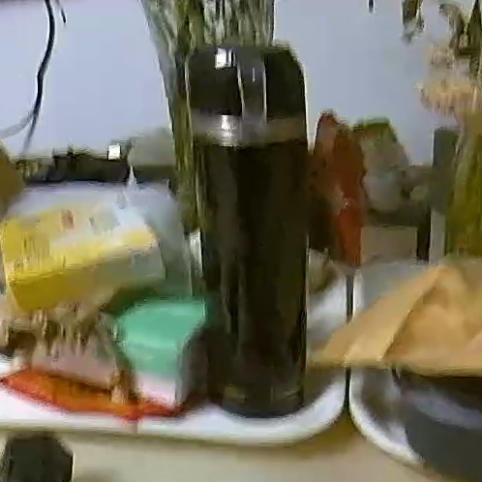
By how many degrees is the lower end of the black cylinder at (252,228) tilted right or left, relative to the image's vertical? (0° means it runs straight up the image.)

2 degrees right

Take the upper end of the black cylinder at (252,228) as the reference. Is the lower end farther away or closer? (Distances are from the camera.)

farther away

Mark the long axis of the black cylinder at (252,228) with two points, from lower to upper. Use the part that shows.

(253,417) and (241,44)

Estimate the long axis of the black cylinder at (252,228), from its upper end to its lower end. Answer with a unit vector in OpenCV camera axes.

(0.00, 0.92, 0.40)

